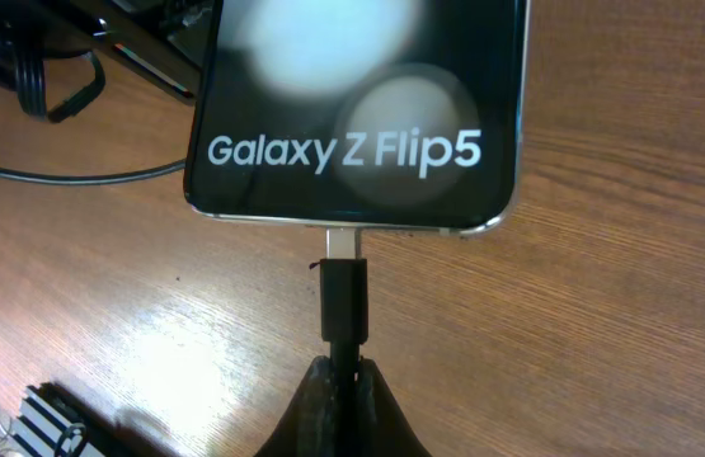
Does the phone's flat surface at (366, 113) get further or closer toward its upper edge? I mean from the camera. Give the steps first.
Normal (right, down, forward): x=-0.29, y=-0.13, z=-0.95
Result: Further.
